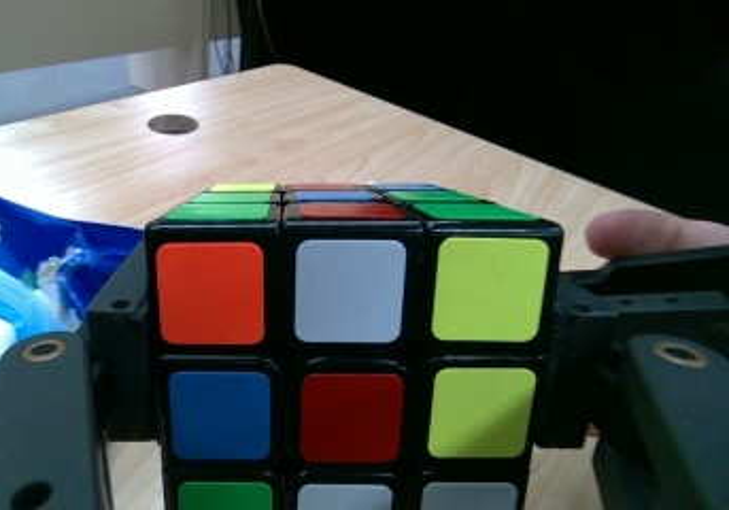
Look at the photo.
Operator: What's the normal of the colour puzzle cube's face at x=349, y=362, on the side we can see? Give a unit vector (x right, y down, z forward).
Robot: [0.12, 0.20, -0.97]
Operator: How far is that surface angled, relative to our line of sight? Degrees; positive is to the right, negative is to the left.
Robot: 5
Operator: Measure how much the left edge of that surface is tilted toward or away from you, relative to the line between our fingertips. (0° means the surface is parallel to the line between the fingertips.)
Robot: Away from me by 3°
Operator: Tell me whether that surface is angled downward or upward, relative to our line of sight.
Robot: Downward
